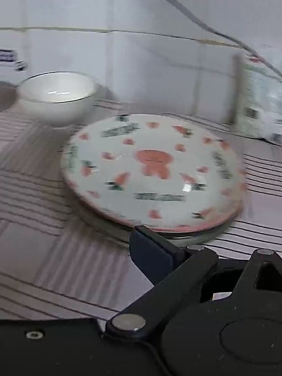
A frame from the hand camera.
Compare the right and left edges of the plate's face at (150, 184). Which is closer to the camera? left
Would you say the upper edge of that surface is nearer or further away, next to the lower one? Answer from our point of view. further away
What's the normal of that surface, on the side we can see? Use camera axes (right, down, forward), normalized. x=0.12, y=-0.75, z=-0.65
